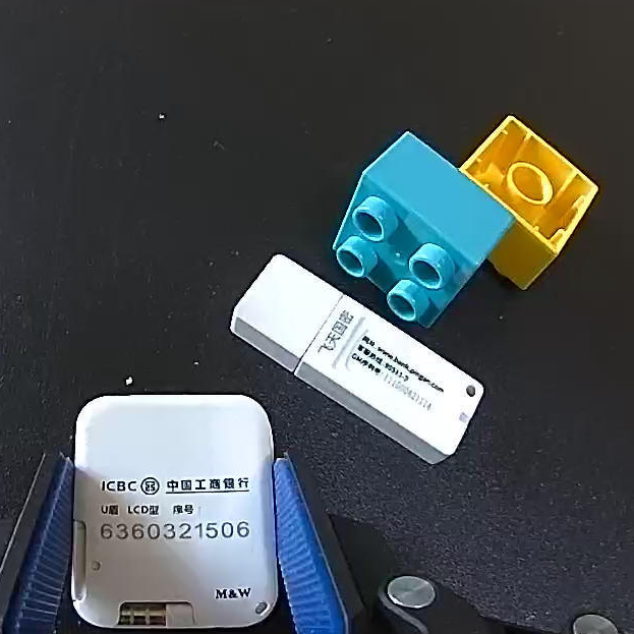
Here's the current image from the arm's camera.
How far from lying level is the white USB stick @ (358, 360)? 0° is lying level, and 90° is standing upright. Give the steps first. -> Ends: left (248, 286); right (466, 435)
Axis, right to left (right, down, forward): (-0.83, -0.55, 0.06)
Up: (0.21, -0.43, -0.88)
Result: 1 degree
